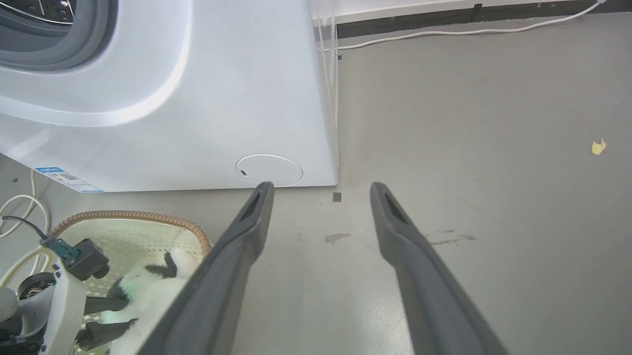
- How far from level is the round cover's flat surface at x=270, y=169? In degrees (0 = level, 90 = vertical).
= 89°
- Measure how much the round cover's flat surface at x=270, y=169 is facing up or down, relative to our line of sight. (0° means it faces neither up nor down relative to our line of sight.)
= Down by 61°
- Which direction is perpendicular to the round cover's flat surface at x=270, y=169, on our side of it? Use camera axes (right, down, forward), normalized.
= [-0.04, 0.88, -0.48]
